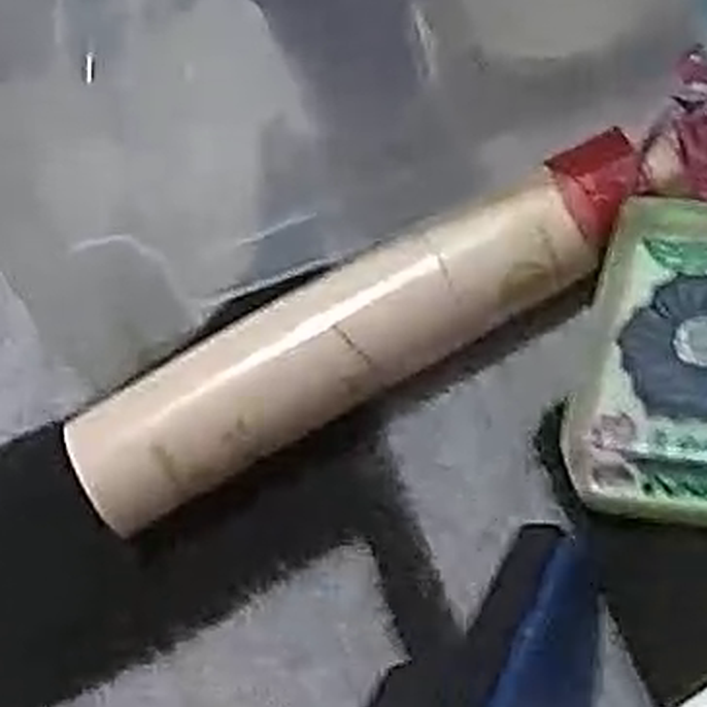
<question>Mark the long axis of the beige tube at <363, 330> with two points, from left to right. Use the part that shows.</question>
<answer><82, 487> and <651, 180></answer>
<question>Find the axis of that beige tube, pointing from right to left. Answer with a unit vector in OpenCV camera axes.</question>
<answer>[-0.88, 0.47, -0.01]</answer>
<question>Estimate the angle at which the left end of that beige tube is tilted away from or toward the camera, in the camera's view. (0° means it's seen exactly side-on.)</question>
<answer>toward by 1 degree</answer>
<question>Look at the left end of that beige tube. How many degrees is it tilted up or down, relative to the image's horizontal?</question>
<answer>down by 28 degrees</answer>
